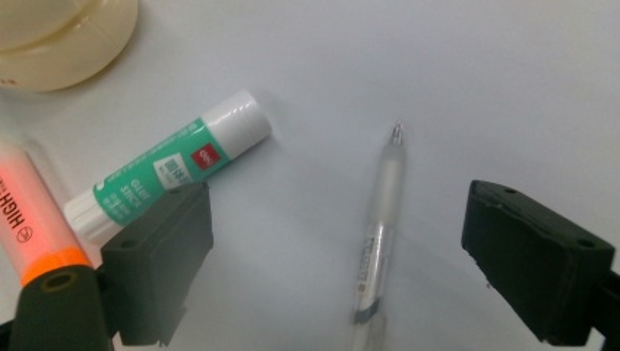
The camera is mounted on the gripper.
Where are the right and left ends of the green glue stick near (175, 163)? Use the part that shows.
(260, 109) and (72, 228)

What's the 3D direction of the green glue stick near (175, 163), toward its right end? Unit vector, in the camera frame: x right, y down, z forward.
[0.81, -0.56, 0.16]

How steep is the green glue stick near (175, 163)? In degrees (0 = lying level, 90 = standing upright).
1°

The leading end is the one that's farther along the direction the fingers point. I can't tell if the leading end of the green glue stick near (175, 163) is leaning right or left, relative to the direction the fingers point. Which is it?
Right

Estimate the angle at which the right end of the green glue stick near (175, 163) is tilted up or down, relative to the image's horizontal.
32° up

